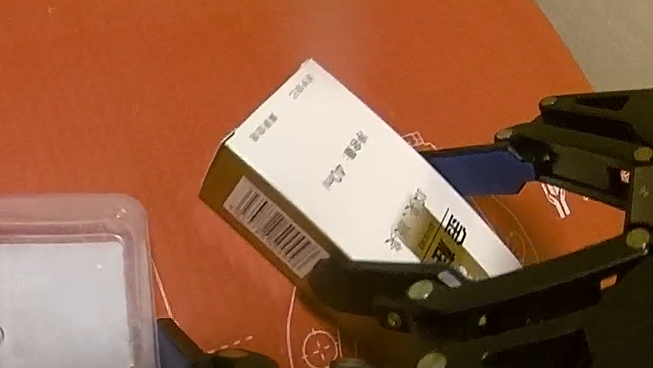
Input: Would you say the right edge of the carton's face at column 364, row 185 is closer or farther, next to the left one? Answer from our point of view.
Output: Farther
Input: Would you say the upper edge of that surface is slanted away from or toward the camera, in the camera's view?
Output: Away from the camera
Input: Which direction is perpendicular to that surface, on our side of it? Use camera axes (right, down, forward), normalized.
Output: x=0.44, y=-0.45, z=-0.78
